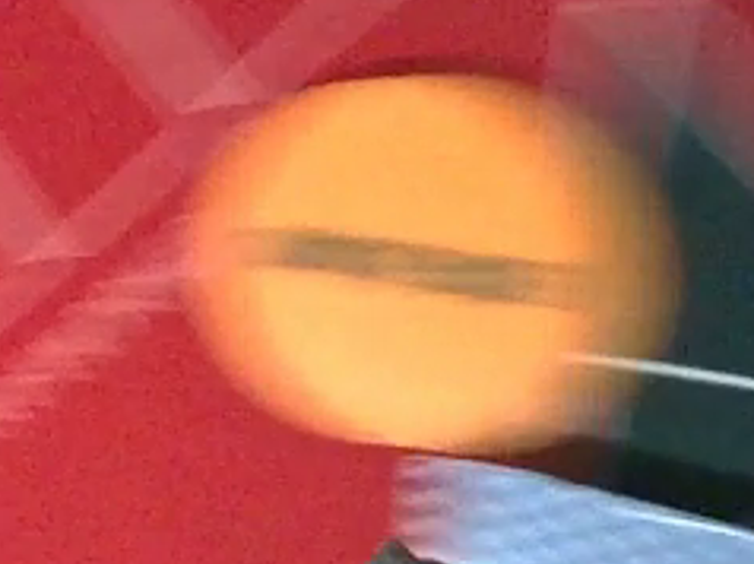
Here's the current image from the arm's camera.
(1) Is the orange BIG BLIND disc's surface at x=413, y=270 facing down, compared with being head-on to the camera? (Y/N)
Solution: Y
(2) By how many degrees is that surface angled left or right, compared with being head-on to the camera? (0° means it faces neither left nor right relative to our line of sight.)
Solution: 15° left.
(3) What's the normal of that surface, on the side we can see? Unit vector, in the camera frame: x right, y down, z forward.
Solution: (-0.28, 0.15, -0.95)
